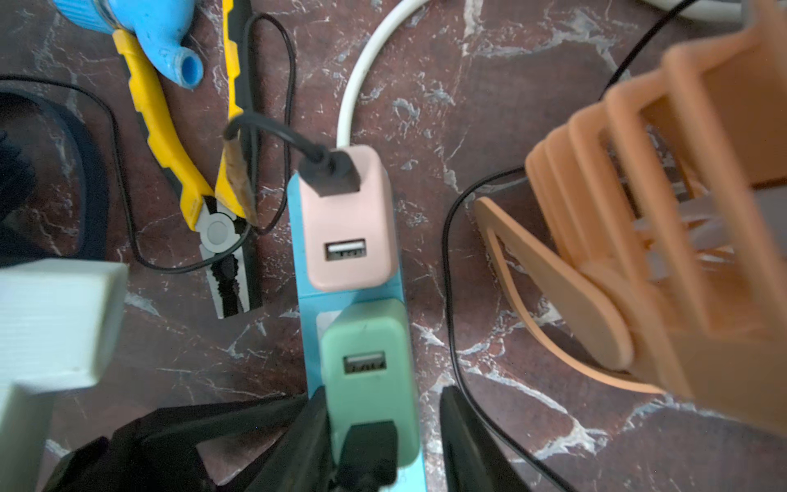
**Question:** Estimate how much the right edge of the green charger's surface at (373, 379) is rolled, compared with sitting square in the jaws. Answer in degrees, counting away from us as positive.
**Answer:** 0

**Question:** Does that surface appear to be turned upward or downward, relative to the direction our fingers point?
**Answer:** Up

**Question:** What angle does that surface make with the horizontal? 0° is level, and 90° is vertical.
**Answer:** 6°

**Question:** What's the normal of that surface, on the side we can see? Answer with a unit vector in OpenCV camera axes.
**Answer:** (0.01, -0.07, -1.00)

